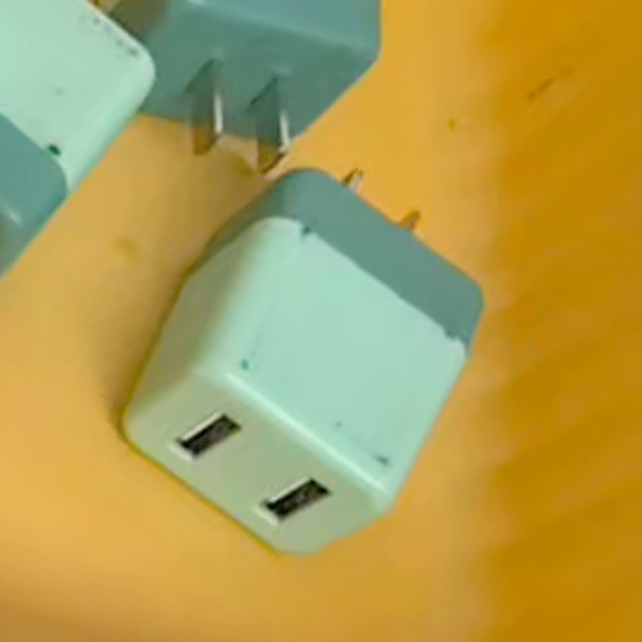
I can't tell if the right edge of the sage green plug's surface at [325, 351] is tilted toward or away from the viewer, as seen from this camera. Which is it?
Away

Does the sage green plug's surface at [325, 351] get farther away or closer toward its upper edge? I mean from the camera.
Farther away

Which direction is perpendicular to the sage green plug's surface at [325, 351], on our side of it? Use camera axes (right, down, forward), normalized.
(0.60, -0.41, -0.68)

